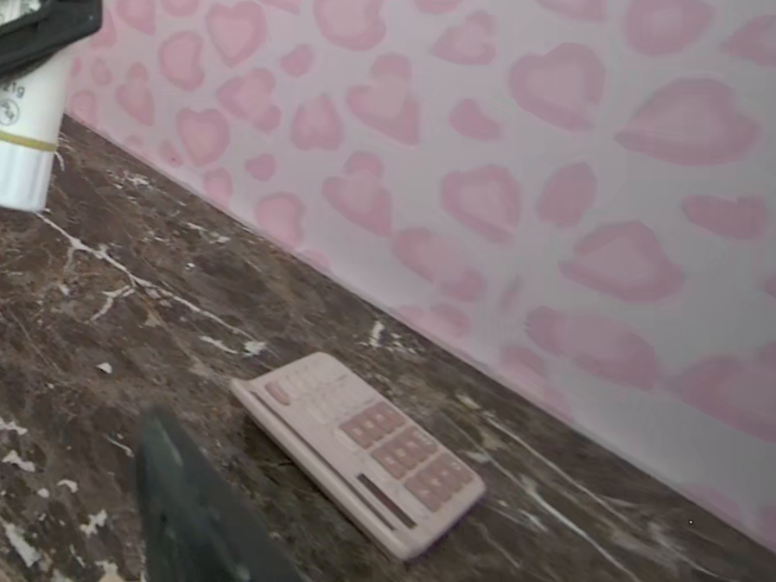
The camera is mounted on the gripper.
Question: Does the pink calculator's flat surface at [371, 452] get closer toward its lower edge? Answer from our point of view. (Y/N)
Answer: Y

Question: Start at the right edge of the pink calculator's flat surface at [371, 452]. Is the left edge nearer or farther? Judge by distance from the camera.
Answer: nearer

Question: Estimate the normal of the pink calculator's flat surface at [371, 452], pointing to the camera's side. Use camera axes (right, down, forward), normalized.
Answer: (0.44, -0.81, -0.37)

